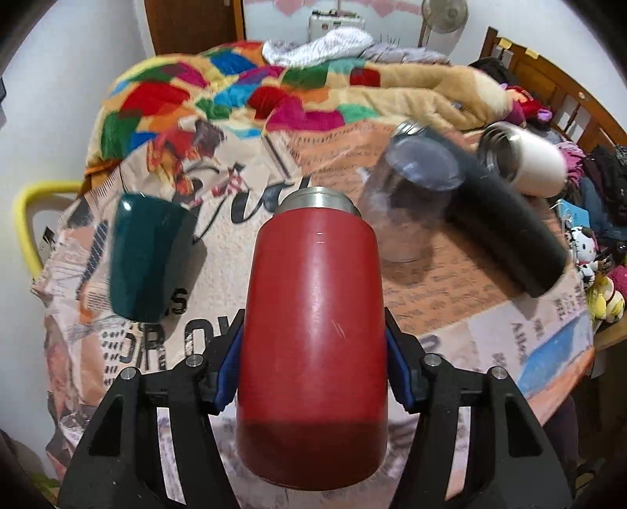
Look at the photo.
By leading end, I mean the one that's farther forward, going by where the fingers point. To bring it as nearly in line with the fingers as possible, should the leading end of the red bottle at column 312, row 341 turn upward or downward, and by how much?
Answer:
Turn it downward by 45°.
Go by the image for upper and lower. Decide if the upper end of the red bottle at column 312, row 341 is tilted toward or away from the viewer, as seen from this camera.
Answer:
Away from the viewer.
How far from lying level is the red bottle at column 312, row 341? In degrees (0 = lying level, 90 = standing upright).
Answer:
4°.
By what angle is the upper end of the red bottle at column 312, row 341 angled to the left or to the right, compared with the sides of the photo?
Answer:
To the right by 3°.
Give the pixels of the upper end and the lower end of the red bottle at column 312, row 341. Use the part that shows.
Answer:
column 319, row 187 and column 305, row 489
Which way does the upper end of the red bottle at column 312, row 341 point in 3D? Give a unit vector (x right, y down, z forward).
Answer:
x=0.05, y=-0.87, z=0.49
